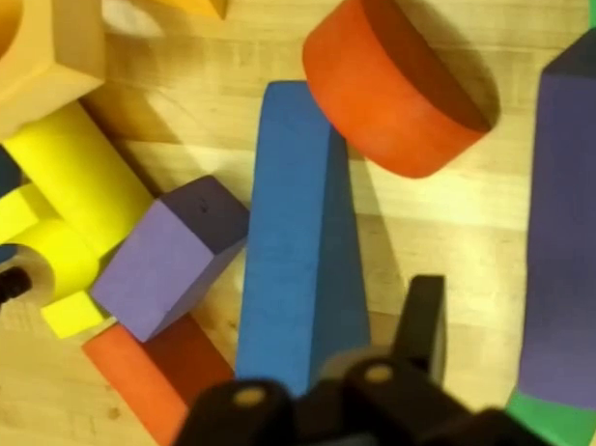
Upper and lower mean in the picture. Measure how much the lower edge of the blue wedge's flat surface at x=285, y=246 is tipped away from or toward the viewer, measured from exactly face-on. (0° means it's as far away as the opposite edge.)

2° toward.

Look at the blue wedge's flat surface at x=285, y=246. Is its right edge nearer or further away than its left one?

Nearer.

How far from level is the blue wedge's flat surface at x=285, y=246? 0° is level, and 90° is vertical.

25°.

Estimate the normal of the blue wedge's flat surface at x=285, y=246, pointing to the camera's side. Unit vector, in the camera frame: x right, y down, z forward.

(-0.51, -0.06, -0.86)

